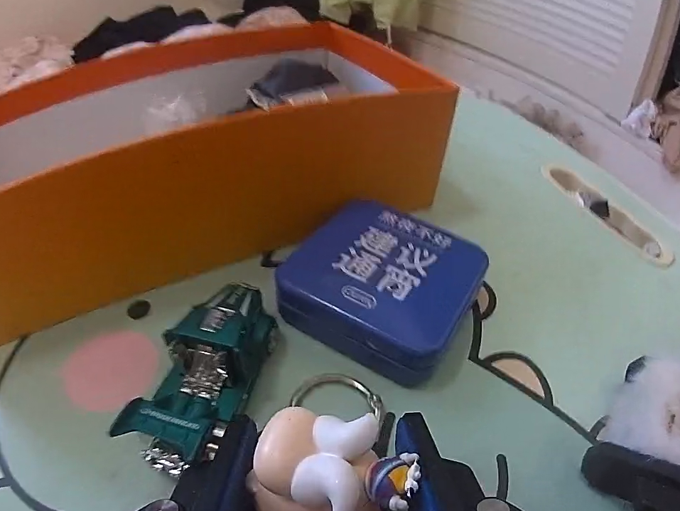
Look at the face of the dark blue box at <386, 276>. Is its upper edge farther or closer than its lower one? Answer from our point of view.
Farther

